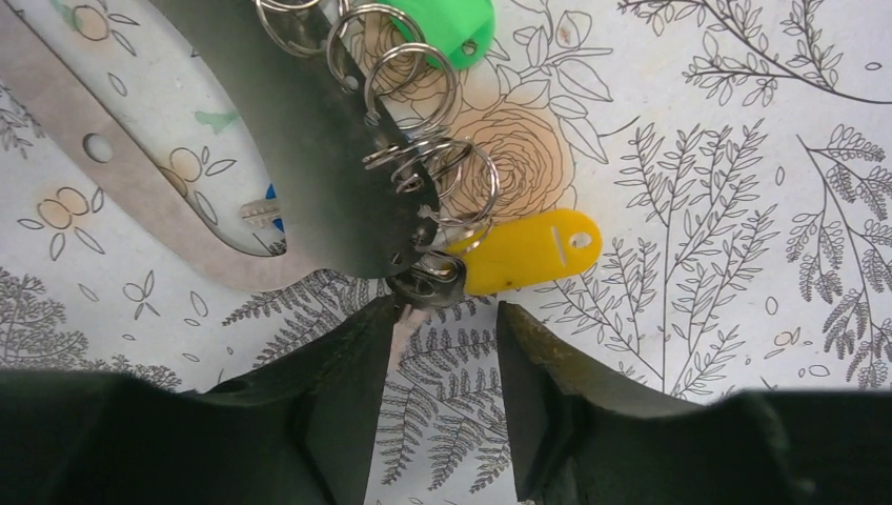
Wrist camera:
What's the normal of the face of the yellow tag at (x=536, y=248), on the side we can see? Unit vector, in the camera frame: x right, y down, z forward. (0.05, 0.33, -0.94)
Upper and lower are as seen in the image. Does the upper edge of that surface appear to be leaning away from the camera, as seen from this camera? no
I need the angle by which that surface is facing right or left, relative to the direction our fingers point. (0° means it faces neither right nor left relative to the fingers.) 4 degrees right
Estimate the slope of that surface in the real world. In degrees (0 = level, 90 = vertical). 7 degrees
